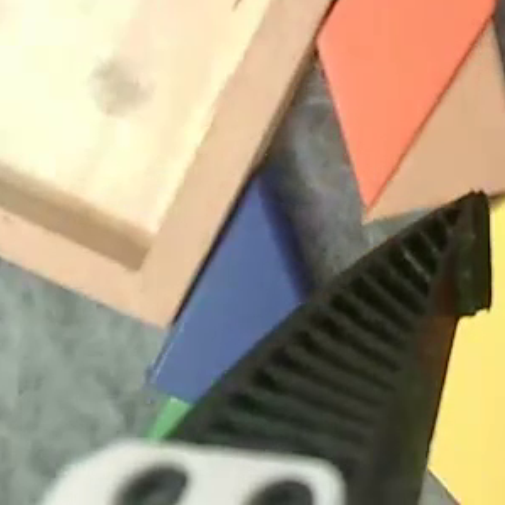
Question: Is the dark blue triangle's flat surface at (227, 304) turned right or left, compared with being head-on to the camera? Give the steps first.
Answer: Normal (right, down, forward): [-0.27, 0.37, -0.89]
Result: left

